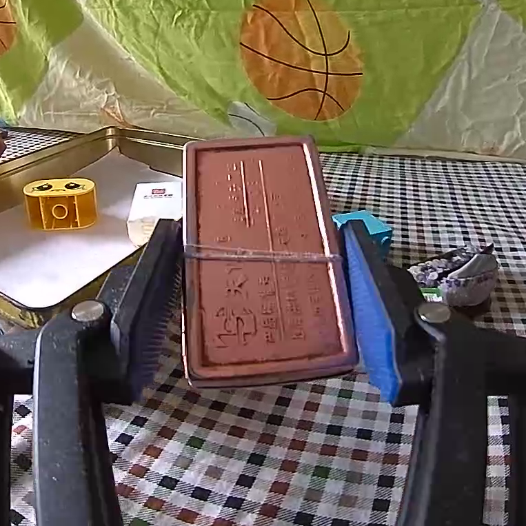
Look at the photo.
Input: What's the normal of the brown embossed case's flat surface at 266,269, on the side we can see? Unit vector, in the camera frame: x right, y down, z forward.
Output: (0.01, -0.37, -0.93)
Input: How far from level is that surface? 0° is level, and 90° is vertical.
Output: 36 deg
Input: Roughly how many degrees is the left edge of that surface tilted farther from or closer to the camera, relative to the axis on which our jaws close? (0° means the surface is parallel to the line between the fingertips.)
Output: 0 deg
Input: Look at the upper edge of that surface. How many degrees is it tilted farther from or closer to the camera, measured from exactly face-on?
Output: 21 deg farther from the camera
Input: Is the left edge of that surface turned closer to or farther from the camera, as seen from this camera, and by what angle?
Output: 1 deg closer to the camera
